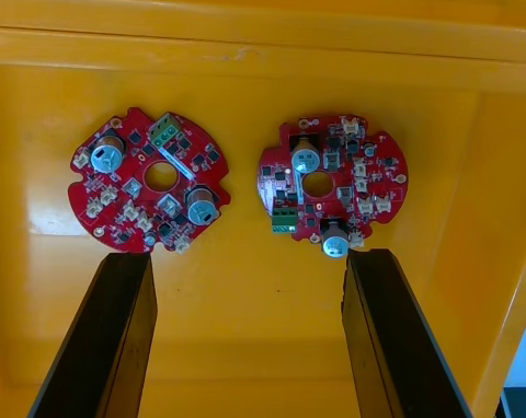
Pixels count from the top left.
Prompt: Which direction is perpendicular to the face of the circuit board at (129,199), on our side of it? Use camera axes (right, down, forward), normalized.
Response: (0.22, 0.48, -0.85)

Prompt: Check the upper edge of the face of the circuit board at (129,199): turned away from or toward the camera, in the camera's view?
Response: toward

